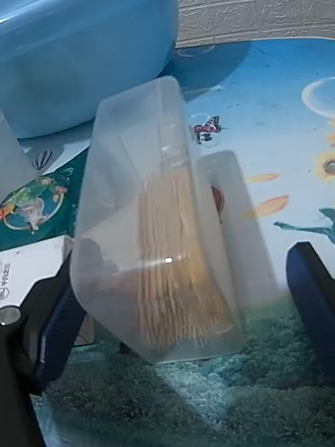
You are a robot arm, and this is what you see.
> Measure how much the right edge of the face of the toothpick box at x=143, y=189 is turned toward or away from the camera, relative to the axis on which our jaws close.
toward the camera by 11°
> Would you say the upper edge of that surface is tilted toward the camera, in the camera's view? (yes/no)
no
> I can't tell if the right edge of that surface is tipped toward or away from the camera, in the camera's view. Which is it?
toward the camera
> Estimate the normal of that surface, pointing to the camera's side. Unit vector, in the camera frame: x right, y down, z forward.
[-0.25, -0.62, -0.74]
